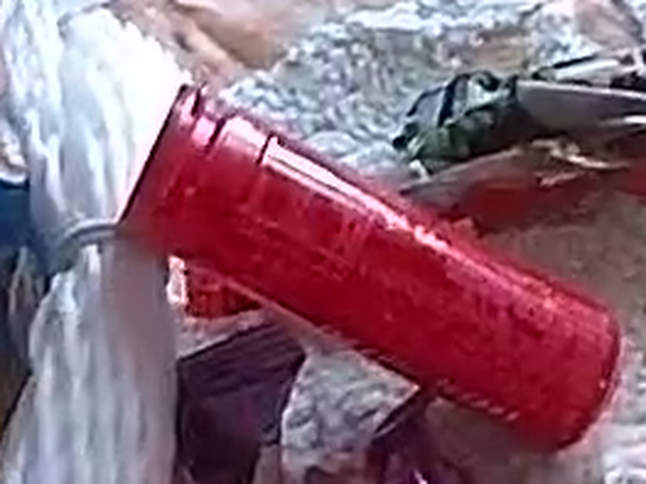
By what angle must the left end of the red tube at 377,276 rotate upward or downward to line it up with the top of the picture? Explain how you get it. Ends: left 151,146; right 605,403
Result: Turn it 30° down
